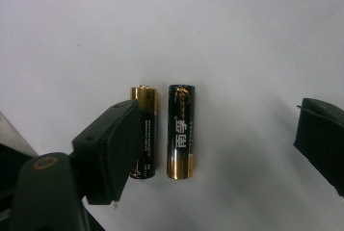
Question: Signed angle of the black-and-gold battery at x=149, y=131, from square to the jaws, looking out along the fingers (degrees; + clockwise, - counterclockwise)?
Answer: 1

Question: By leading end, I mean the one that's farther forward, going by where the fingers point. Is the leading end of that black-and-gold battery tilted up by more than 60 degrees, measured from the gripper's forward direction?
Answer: Yes.

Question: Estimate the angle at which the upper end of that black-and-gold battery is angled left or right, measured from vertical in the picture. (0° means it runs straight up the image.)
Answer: Right by 1 degree.

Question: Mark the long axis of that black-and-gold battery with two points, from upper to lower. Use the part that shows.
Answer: x=150, y=86 and x=148, y=178

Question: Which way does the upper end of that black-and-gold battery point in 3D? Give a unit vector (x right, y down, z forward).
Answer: (0.02, -1.00, 0.00)

